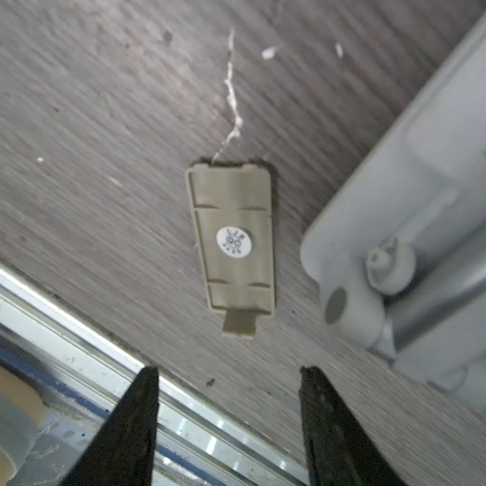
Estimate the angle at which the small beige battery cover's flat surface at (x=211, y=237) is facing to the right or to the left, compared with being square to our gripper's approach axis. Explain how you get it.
Normal (right, down, forward): x=-0.18, y=0.64, z=-0.75
Fingers: x=-0.04, y=-0.57, z=0.82
Result: 13° left.
